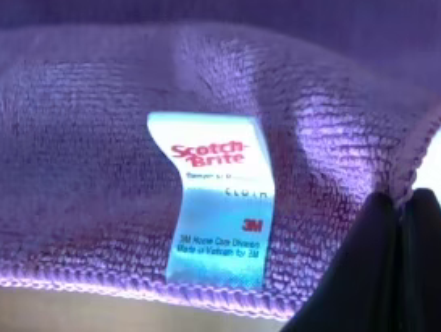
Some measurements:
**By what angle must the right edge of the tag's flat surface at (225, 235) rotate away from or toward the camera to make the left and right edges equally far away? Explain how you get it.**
Normal (right, down, forward): x=-0.56, y=-0.30, z=-0.77
Result: turn it 35° away from the camera

